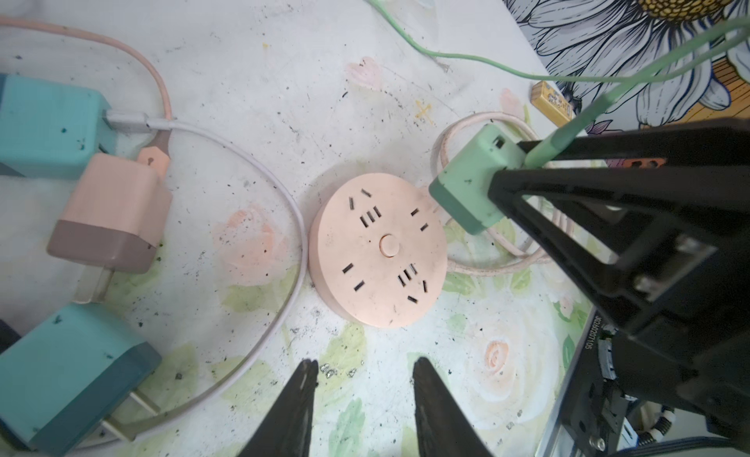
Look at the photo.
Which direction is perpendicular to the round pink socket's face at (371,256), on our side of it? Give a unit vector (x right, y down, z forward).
[0.43, -0.20, -0.88]

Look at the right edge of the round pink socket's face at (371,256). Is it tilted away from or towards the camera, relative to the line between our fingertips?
away from the camera

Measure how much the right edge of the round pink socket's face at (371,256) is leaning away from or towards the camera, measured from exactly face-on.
away from the camera by 25 degrees

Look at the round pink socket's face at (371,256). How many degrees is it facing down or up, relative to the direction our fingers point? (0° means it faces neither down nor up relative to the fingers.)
up by 40 degrees

